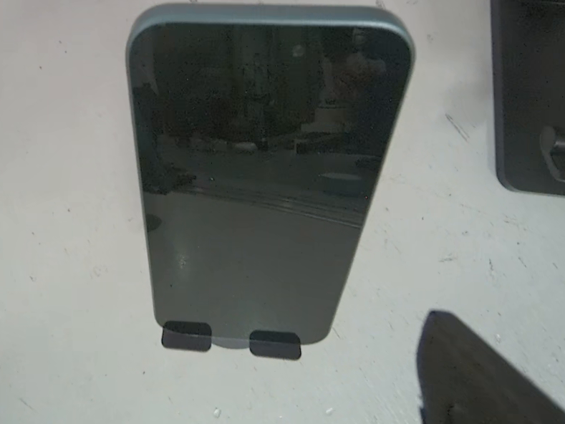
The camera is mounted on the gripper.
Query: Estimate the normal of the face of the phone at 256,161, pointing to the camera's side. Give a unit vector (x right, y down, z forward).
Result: x=0.08, y=0.80, z=-0.59
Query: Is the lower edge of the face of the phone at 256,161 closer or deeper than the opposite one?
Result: deeper
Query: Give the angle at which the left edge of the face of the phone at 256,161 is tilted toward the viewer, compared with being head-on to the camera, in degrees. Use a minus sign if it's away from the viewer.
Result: 5
